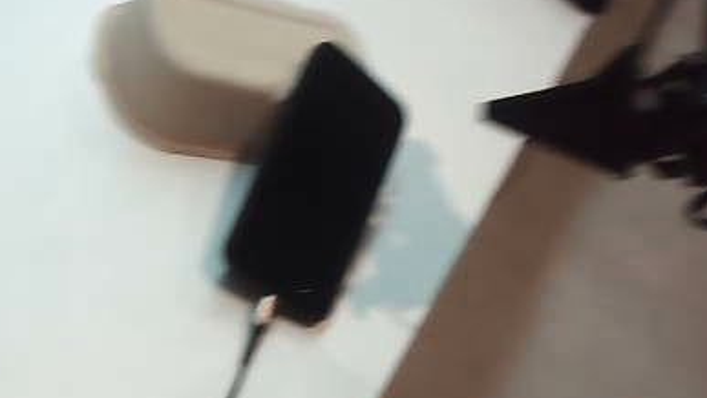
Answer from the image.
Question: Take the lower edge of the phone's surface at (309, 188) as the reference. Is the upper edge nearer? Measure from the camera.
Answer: No.

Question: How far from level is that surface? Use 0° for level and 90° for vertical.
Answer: 23°.

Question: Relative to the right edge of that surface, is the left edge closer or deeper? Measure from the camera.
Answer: Closer.

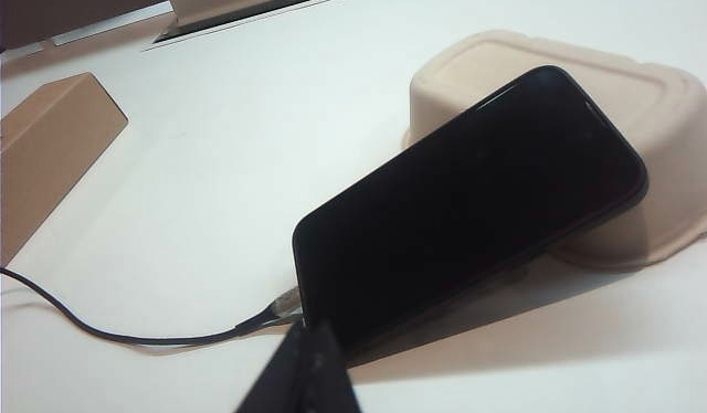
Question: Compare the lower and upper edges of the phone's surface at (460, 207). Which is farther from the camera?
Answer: Upper.

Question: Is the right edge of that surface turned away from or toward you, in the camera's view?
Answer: Toward.

